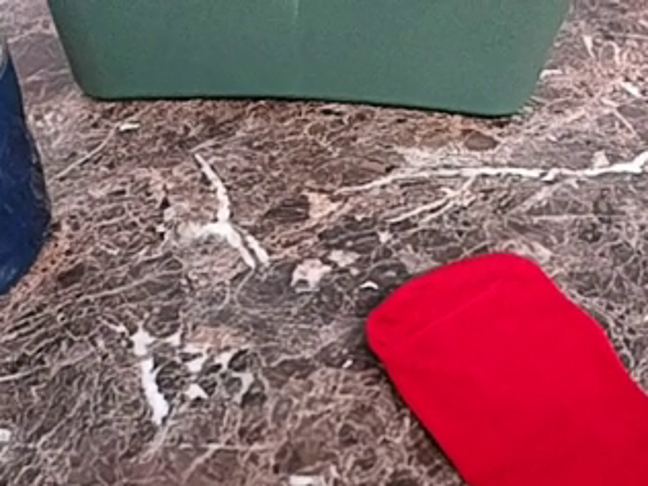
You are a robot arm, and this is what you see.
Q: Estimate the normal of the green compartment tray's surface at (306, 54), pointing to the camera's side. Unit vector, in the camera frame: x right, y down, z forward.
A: (-0.05, 0.82, -0.57)
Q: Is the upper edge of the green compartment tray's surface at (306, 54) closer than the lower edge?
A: yes
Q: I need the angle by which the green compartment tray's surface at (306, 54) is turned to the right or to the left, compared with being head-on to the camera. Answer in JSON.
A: {"direction": "left", "degrees": 5}
